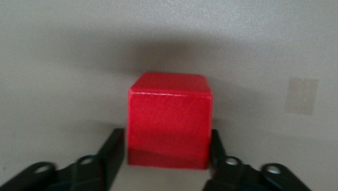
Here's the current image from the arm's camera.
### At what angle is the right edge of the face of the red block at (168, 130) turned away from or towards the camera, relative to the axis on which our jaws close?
0 degrees.

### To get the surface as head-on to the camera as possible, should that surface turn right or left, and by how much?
Turn it 3 degrees right.

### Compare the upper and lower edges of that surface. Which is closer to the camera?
Upper.

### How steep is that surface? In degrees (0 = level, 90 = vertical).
1 degree.

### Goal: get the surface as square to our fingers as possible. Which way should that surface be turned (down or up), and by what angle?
Turn it 1 degree up.

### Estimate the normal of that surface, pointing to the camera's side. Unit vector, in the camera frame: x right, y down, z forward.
x=-0.05, y=0.28, z=-0.96

